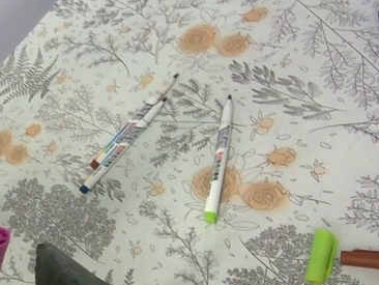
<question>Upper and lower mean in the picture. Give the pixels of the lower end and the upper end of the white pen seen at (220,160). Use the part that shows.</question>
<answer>(210,223) and (230,95)</answer>
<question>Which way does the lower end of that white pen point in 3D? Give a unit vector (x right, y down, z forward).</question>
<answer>[-0.12, 0.84, -0.52]</answer>
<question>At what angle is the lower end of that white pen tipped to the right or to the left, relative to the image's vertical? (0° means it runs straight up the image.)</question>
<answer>9 deg to the left.</answer>
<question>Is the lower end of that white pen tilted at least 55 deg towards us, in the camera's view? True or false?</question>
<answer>False.</answer>
